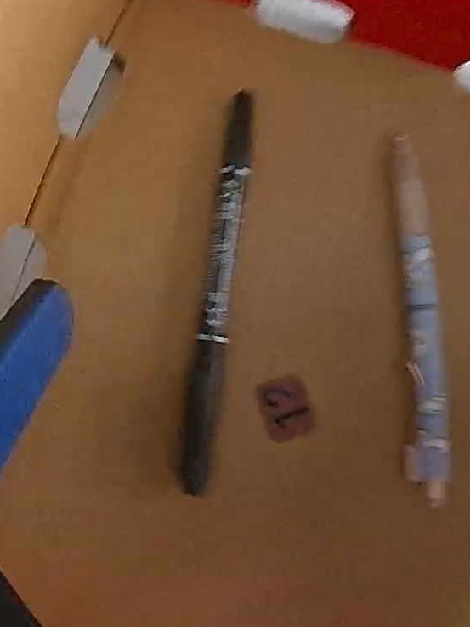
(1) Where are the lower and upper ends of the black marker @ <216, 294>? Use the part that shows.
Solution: <194, 495> and <245, 91>
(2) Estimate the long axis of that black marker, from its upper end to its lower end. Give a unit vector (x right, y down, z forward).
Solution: (-0.12, 0.99, -0.09)
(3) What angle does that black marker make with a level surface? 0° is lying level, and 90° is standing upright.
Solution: 0°
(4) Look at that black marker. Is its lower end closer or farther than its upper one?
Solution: closer
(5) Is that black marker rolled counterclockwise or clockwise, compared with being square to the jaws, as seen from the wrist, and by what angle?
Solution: 7° clockwise
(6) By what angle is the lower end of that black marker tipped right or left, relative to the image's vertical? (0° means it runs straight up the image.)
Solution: 7° left
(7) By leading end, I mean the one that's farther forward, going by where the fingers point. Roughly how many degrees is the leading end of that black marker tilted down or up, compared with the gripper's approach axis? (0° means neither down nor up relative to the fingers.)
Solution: 49° up
